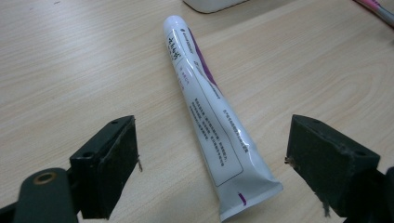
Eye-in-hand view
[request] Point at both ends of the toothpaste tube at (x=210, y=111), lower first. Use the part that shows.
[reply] (x=253, y=207) and (x=168, y=17)
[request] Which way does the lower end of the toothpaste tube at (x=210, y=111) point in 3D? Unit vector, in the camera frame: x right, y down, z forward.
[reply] (0.33, 0.80, -0.51)
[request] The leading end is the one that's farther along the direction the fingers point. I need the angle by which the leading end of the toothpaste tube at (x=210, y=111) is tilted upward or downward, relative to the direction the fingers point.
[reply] upward by 40°
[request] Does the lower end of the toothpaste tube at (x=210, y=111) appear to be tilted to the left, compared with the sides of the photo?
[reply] no
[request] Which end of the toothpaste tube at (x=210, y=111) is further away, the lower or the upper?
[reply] the upper end
